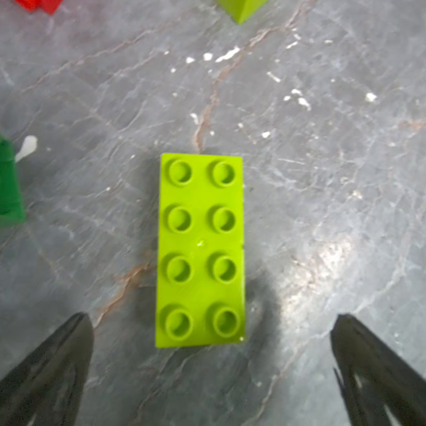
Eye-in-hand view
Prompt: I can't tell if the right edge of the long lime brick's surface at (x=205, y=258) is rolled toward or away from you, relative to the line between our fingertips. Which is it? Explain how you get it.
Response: Normal (right, down, forward): x=0.16, y=-0.11, z=-0.98
Line between the fingertips: x=1.00, y=0.00, z=0.00
Result: Away.

